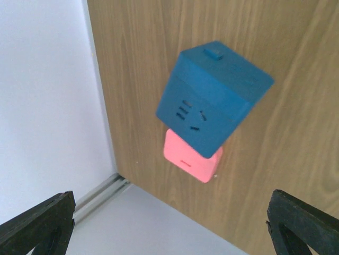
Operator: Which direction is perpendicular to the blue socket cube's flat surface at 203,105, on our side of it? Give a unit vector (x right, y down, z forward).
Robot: (-0.60, 0.42, -0.68)
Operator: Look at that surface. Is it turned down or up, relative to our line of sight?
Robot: down
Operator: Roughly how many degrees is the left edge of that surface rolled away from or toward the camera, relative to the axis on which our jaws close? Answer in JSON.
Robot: {"direction": "away", "degrees": 37}
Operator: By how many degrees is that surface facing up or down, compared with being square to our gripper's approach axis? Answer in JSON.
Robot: {"direction": "down", "degrees": 6}
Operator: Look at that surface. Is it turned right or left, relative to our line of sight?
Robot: left
